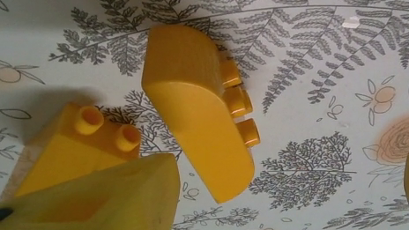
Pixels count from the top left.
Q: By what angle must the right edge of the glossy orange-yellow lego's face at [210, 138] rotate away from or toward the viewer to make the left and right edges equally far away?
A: Turn it 6° toward the viewer
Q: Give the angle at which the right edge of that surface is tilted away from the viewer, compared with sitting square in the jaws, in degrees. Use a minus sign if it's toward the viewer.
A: 13
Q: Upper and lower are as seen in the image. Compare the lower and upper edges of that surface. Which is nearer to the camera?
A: Upper
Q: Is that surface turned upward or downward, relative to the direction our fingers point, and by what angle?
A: 8° down
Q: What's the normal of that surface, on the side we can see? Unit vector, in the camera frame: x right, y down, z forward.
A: (0.05, 0.69, -0.72)
